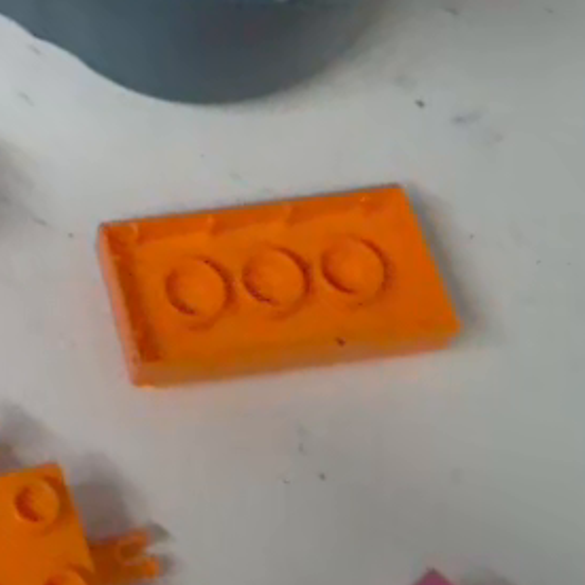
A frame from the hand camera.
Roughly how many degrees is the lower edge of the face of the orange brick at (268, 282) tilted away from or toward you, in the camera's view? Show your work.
Normal (right, down, forward): (0.21, -0.36, -0.91)
Result: 22 degrees toward
